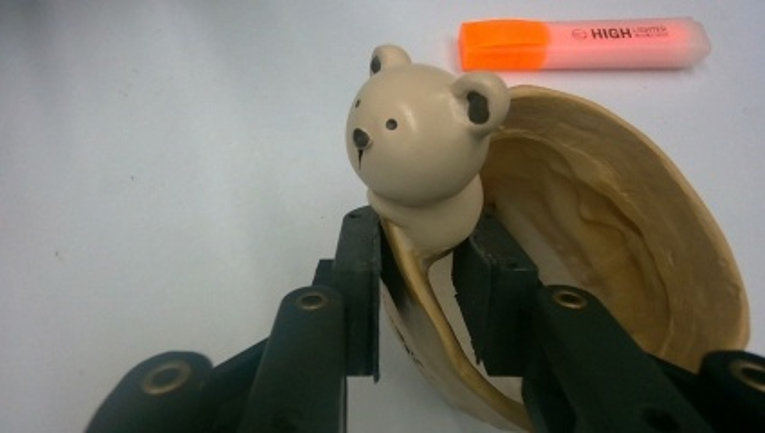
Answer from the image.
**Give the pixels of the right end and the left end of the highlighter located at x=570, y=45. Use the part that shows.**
x=711, y=43 and x=458, y=46

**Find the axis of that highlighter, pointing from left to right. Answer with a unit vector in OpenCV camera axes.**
x=1.00, y=-0.01, z=-0.01

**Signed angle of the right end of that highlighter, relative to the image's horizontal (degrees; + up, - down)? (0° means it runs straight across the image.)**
1

